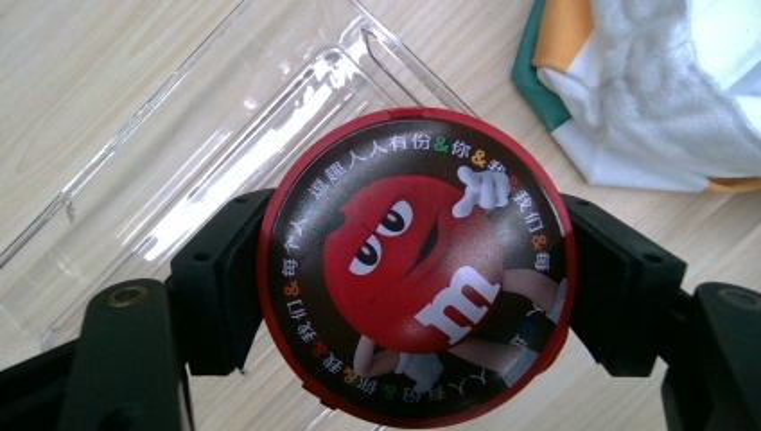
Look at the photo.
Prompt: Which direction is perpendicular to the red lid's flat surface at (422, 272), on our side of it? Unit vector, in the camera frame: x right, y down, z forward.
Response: (-0.02, 0.05, -1.00)

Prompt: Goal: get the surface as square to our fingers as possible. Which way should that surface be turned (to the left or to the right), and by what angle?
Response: Turn it 1 deg right

